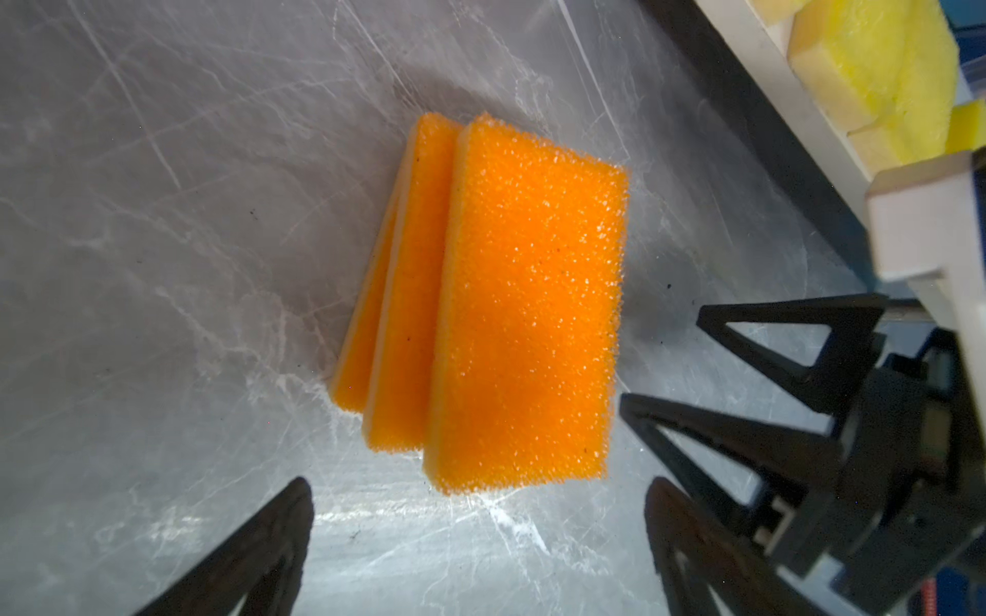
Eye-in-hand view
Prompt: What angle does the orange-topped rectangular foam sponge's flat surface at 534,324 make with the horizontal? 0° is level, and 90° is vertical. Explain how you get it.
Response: Normal (right, down, forward): (0.41, -0.02, -0.91)
Up: (0.45, 0.01, -0.89)
Result: 3 degrees.

